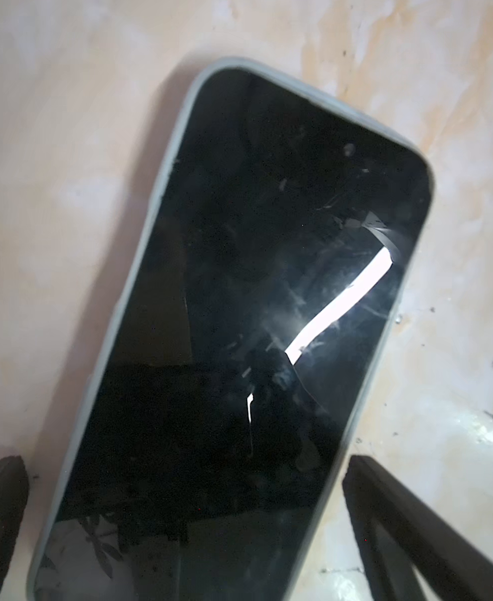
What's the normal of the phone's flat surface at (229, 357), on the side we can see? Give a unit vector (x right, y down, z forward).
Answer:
(0.29, 0.14, -0.94)
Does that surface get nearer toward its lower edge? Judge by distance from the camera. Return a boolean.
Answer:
false
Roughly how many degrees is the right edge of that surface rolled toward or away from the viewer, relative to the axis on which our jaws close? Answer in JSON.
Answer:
{"direction": "away", "degrees": 6}
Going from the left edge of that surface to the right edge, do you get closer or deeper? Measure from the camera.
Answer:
deeper
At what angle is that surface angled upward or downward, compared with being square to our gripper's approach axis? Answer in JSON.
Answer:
{"direction": "up", "degrees": 21}
